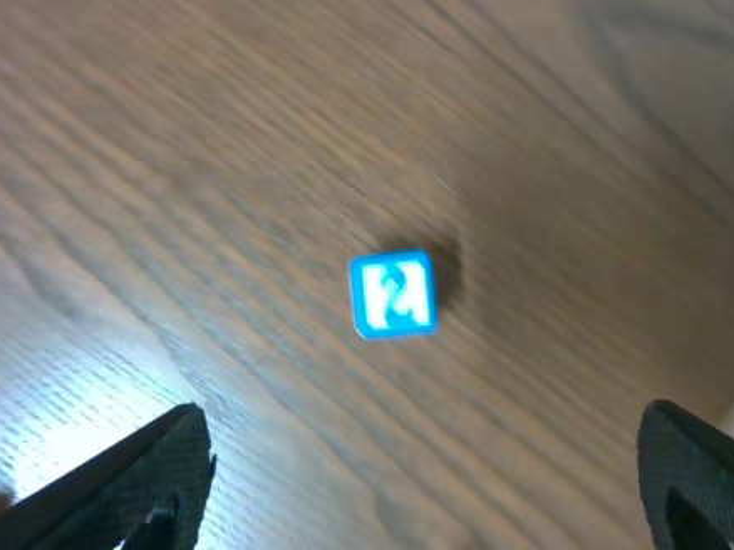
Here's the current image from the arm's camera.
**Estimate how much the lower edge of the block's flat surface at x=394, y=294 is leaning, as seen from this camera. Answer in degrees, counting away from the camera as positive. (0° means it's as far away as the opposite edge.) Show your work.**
Normal (right, down, forward): x=-0.06, y=0.07, z=-1.00
Result: 6

